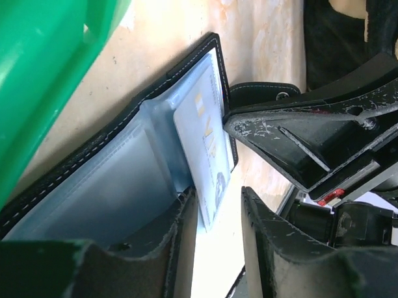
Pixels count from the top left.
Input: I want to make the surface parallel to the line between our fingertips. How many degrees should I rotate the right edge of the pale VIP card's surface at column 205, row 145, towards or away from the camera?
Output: turn it 71 deg towards the camera
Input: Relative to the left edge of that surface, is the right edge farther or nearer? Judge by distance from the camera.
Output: farther
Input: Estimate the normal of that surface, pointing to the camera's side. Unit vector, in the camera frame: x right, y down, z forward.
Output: x=0.92, y=0.05, z=-0.39
